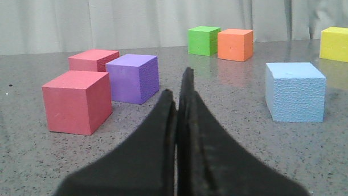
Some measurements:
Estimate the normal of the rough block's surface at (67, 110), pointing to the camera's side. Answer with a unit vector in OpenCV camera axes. [-0.26, 0.40, -0.88]
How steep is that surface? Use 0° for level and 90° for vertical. 89°
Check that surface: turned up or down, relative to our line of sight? Down
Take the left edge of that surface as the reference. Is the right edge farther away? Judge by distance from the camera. No
